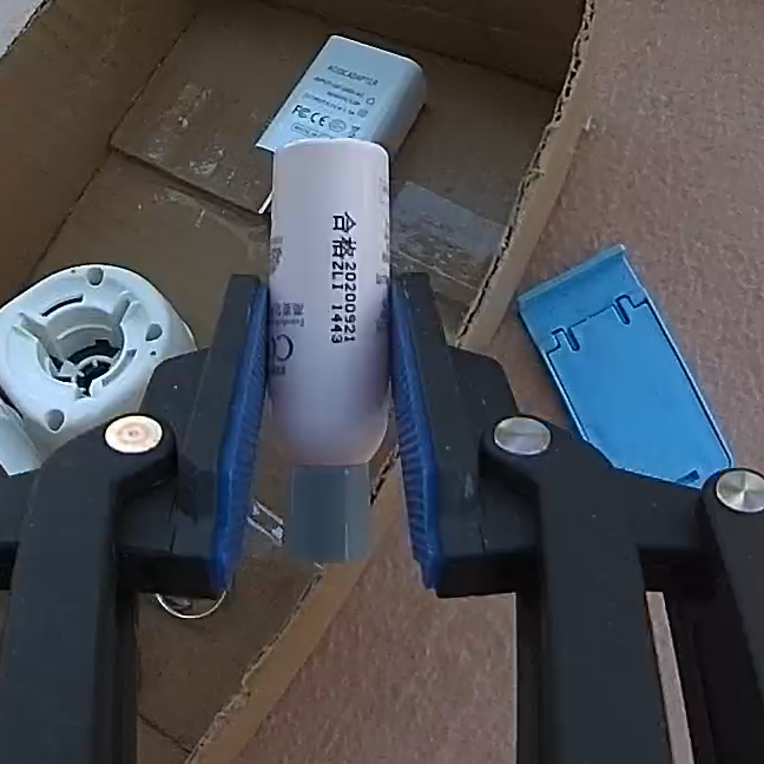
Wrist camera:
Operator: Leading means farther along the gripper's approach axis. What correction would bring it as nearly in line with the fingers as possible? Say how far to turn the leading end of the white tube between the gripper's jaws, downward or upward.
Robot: turn it down by 64°
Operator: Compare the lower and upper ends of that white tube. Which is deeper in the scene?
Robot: lower
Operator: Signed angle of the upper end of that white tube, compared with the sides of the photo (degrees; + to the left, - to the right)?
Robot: 1
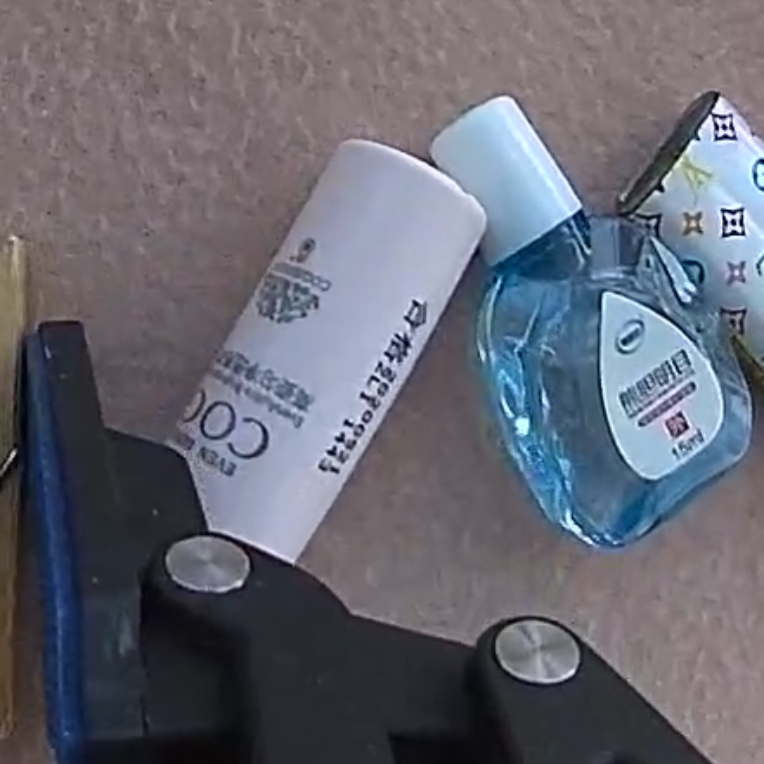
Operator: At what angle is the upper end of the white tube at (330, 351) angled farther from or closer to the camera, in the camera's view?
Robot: farther by 5°
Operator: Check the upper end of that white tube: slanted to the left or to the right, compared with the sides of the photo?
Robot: right
